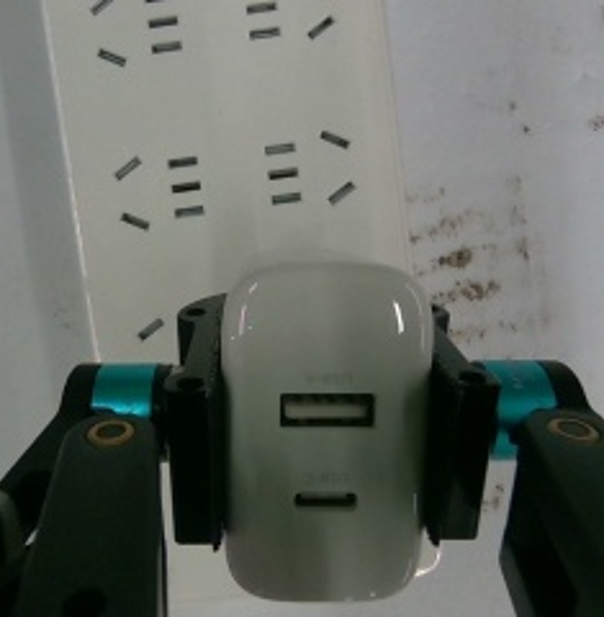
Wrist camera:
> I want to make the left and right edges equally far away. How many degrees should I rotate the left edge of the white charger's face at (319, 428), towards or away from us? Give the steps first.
Normal (right, down, forward): [0.07, 0.13, -0.99]
Result: Turn it 6 deg away from us
